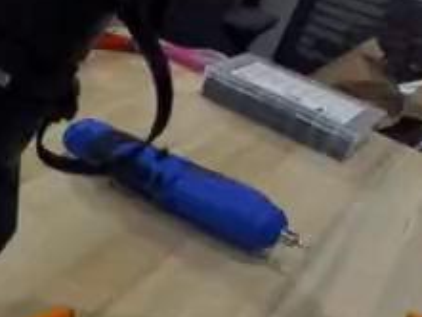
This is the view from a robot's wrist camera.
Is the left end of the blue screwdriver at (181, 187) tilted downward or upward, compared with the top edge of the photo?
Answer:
Upward
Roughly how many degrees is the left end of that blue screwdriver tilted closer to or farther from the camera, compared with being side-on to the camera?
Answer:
19° farther from the camera
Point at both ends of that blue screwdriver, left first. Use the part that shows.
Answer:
(67, 126) and (297, 249)
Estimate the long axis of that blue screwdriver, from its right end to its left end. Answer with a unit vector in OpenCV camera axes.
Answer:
[-0.85, -0.44, 0.30]
